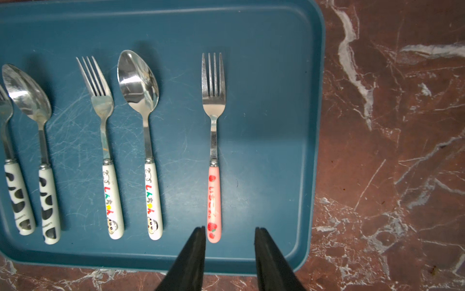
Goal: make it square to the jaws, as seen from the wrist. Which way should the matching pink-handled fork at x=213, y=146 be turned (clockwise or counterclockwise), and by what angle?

0 deg

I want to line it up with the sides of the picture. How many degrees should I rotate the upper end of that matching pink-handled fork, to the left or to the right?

0 deg

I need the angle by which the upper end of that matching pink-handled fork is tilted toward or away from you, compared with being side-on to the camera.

6 deg toward me

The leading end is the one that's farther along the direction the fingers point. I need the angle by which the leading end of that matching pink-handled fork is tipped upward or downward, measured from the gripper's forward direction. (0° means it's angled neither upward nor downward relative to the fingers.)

67 deg upward

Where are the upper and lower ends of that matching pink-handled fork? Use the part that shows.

x=213, y=52 and x=213, y=242

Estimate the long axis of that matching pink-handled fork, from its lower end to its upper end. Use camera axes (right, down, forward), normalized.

x=0.01, y=-1.00, z=-0.07

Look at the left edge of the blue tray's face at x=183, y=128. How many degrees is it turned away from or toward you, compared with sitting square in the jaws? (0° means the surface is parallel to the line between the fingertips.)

3 deg away from me

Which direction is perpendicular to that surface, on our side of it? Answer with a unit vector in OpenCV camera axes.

x=-0.03, y=0.17, z=-0.99

